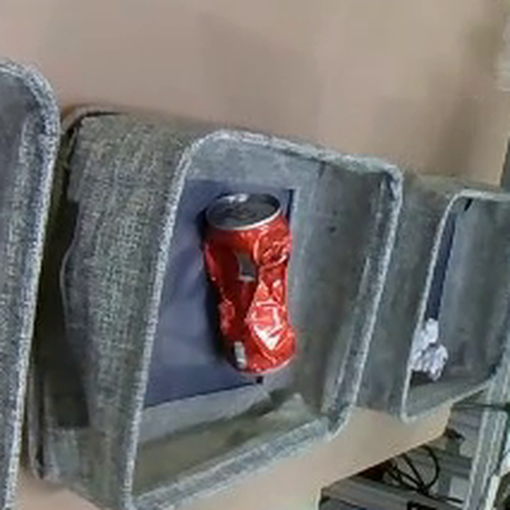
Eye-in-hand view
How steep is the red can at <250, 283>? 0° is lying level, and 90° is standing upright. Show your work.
Ends: upper <239, 193>; lower <263, 373>
Axis, lower to upper (right, down, forward): (-0.11, -0.89, -0.45)
Up: (0.81, 0.18, -0.56)
Result: 0 deg.

